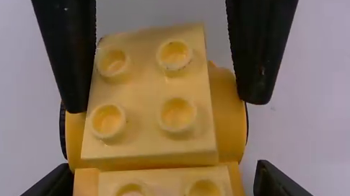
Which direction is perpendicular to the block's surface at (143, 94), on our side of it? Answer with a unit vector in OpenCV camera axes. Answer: x=-0.06, y=-0.39, z=-0.92
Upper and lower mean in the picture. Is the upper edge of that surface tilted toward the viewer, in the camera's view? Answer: no
